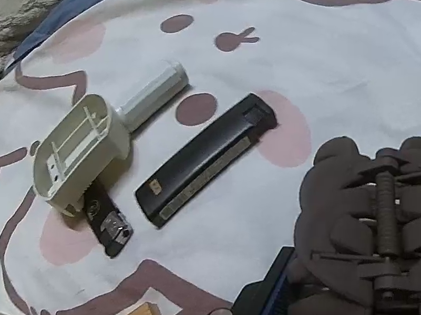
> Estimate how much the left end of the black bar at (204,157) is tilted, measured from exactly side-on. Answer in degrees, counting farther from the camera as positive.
-2
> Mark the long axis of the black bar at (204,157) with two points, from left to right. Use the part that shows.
(142,213) and (270,105)
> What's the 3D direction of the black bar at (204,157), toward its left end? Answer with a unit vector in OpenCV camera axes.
(-0.78, 0.62, -0.05)
